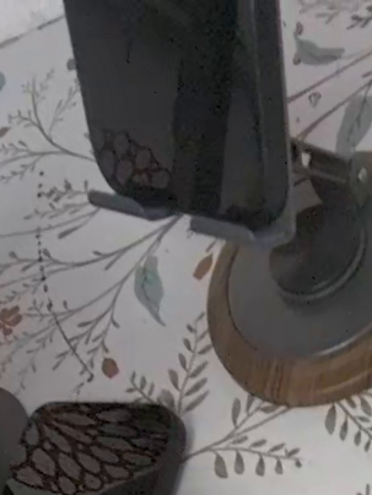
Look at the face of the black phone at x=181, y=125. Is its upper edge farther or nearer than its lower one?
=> nearer
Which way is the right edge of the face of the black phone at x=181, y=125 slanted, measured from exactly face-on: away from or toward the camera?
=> toward
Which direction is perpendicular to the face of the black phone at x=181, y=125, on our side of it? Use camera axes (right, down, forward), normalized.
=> x=-0.75, y=0.19, z=-0.63
